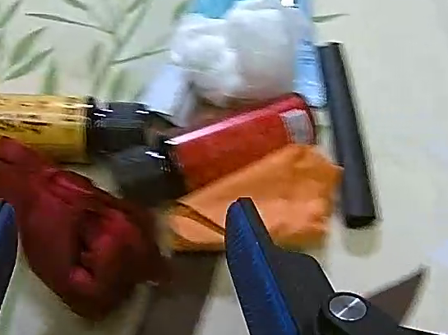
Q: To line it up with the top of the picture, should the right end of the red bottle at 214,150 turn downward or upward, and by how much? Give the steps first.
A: Ends: right 309,109; left 118,189
Result: Turn it 23° downward
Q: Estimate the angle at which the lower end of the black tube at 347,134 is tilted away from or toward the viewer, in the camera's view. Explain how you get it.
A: Ends: lower 362,227; upper 327,42
Axis, upper to lower (right, down, forward): [-0.01, 0.80, -0.59]
Result: 40° toward the viewer
